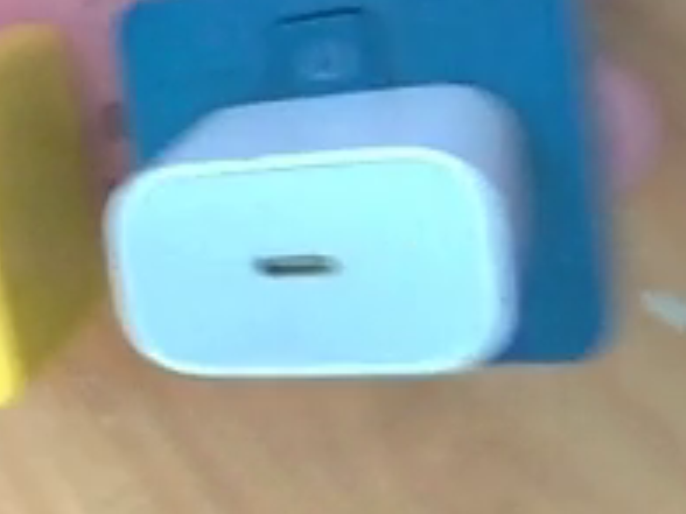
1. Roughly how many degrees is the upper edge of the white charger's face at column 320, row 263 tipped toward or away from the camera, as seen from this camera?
15° toward
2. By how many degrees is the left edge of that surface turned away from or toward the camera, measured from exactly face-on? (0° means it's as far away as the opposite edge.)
8° away
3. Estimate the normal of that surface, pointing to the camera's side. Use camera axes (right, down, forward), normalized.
(-0.12, 0.25, -0.96)
